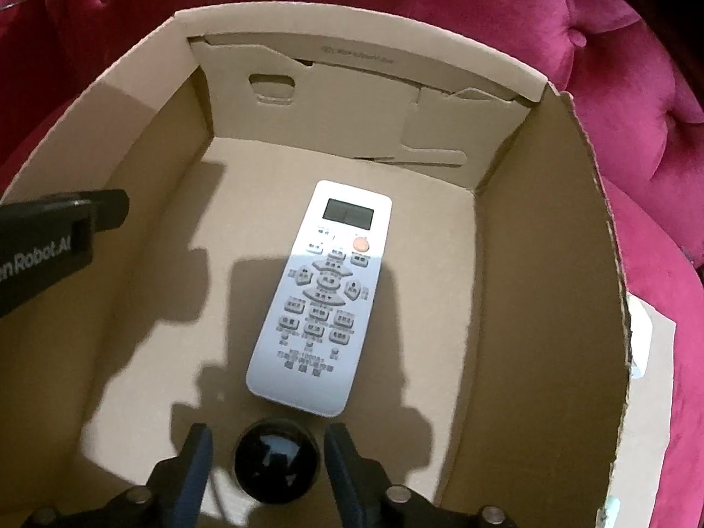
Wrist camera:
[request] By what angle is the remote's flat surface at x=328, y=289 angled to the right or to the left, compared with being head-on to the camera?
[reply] 5° to the right
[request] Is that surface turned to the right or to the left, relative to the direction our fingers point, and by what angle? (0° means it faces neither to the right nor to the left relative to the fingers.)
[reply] 6° to the left
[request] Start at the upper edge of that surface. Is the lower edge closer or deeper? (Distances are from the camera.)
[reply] Closer
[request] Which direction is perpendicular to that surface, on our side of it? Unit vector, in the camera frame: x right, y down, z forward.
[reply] (0.14, -0.55, -0.82)
